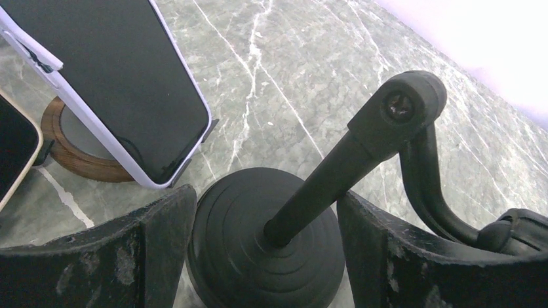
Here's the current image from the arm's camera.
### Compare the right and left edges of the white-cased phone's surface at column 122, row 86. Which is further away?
The right edge.

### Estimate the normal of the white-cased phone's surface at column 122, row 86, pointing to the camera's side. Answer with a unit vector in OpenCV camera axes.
(0.91, 0.06, -0.41)

